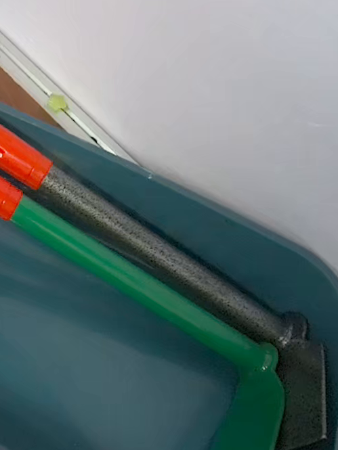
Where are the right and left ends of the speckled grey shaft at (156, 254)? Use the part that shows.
(293, 347) and (42, 178)
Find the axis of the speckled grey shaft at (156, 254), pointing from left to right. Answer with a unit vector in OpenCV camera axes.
x=0.78, y=0.55, z=0.29
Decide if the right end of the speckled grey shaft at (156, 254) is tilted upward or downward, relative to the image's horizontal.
downward
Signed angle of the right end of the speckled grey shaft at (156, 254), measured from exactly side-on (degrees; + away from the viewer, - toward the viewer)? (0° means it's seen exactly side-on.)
19
